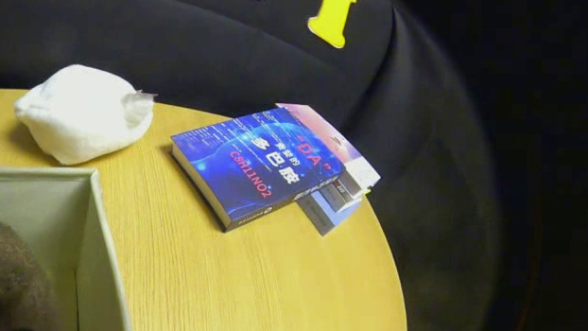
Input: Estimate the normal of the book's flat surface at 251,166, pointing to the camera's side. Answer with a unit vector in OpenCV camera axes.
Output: (0.39, -0.64, -0.66)
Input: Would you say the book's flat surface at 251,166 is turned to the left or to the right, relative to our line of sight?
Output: right
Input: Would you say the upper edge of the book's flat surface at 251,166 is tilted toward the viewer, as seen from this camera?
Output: no
